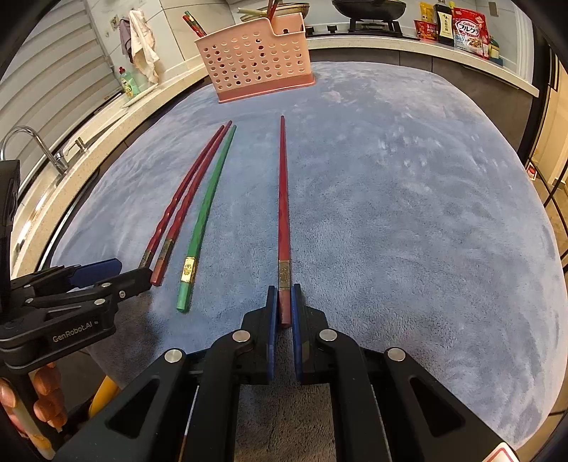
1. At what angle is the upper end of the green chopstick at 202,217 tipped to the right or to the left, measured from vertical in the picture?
16° right
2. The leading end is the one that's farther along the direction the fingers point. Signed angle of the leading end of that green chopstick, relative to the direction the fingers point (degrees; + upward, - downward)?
40
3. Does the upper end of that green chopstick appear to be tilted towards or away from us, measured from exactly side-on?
away
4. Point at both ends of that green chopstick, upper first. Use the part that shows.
234,125 and 181,312
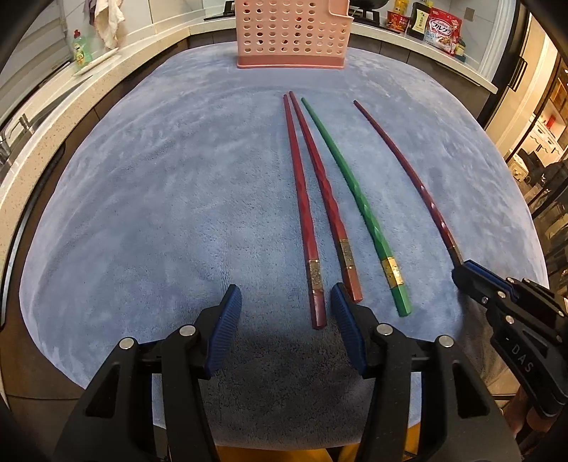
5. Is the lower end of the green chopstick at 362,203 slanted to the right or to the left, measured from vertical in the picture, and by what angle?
26° right
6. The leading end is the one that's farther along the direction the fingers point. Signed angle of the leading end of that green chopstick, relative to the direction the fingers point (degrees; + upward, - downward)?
47
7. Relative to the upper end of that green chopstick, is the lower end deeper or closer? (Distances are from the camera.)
closer
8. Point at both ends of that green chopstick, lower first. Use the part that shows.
407,315 and 301,98
